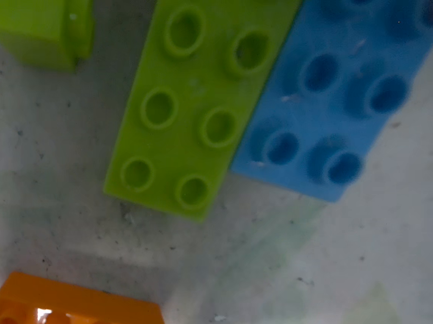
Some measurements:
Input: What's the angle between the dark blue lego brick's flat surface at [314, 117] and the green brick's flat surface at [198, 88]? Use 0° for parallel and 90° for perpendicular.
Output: 1°
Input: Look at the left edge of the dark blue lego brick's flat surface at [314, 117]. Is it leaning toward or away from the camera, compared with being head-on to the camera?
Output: toward
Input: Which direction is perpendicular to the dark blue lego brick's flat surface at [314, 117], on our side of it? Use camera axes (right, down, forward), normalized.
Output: x=0.29, y=0.11, z=-0.95
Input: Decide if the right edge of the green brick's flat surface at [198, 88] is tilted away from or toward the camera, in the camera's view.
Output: away
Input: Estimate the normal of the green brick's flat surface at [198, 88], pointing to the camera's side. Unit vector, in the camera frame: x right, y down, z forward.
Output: x=0.31, y=0.12, z=-0.94
